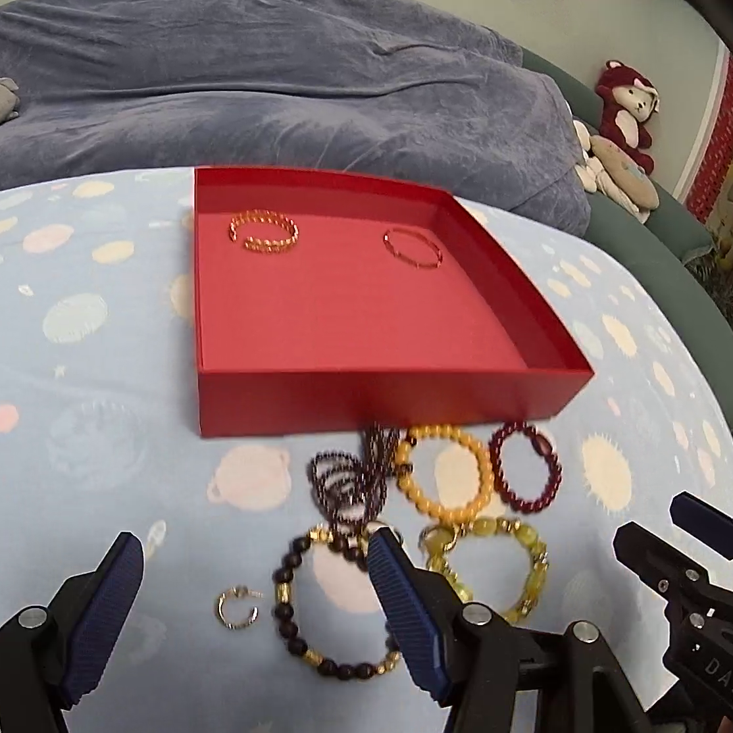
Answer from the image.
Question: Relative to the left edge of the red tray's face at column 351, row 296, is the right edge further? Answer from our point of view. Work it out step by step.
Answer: Normal (right, down, forward): [0.29, -0.65, -0.70]
Result: Yes.

